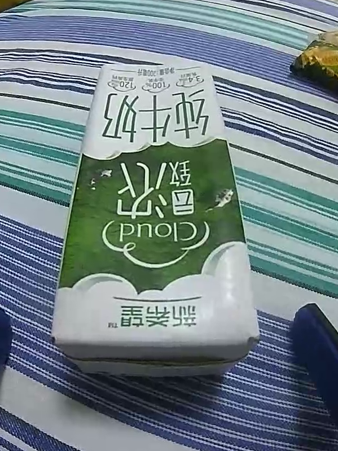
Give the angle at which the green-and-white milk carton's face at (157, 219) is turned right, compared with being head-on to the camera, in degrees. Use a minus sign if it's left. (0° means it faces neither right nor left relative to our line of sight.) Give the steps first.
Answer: Normal (right, down, forward): (0.00, -0.57, -0.82)
Result: -2
